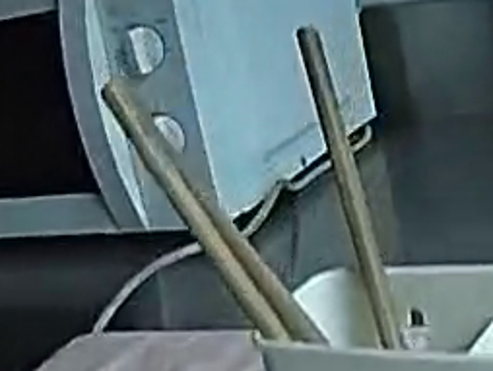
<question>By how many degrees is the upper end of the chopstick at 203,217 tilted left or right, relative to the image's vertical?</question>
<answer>37 degrees left</answer>
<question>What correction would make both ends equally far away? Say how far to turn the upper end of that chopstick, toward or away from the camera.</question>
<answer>turn it 8 degrees away from the camera</answer>
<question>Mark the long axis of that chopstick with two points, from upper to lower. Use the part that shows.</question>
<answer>104,82 and 305,352</answer>
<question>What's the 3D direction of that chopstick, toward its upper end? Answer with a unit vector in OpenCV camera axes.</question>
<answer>x=-0.59, y=-0.80, z=-0.13</answer>
